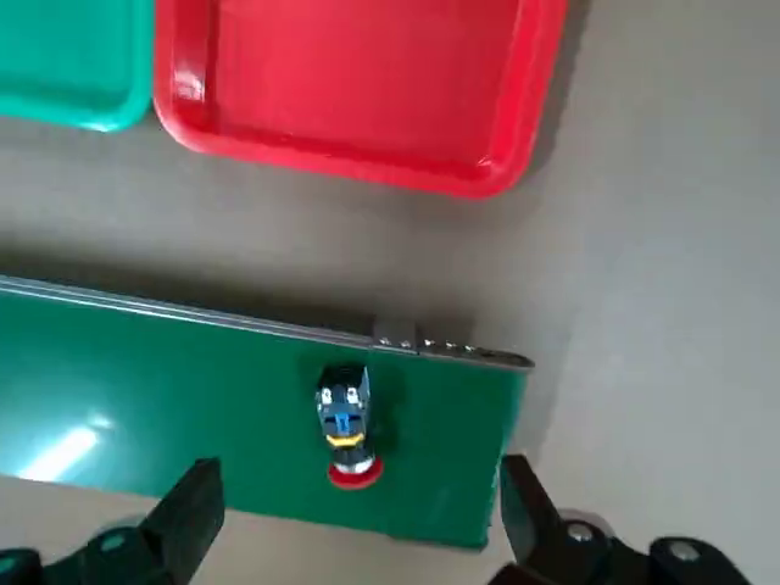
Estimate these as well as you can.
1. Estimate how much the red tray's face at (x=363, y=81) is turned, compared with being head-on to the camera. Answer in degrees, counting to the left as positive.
5
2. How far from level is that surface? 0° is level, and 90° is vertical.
1°
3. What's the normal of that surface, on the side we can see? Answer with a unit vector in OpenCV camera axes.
x=-0.04, y=0.26, z=-0.97
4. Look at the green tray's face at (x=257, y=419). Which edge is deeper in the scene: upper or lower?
lower
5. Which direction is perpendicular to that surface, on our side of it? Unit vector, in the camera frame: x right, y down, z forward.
x=-0.02, y=0.24, z=-0.97
